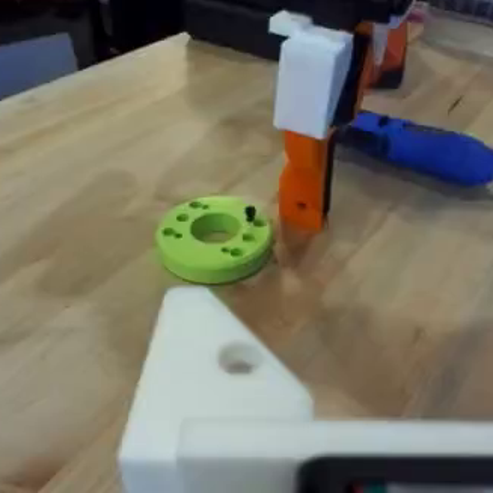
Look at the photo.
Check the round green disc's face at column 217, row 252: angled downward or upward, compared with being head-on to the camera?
up
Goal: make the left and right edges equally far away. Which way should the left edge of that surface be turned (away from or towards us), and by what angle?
turn it 6° towards us
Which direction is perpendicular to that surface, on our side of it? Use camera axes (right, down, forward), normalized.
[-0.03, -0.75, -0.66]
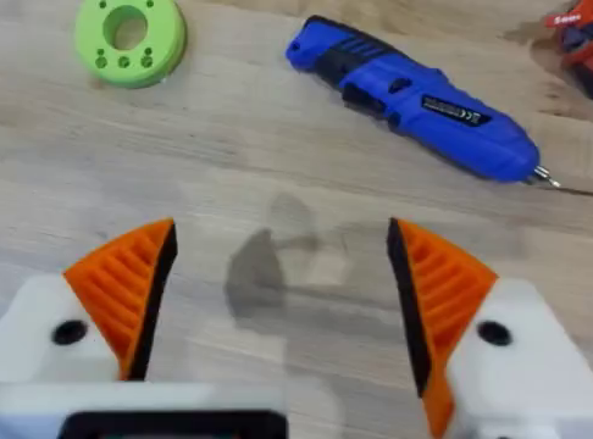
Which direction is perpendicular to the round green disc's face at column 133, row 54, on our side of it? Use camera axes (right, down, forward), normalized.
[-0.04, -0.04, -1.00]
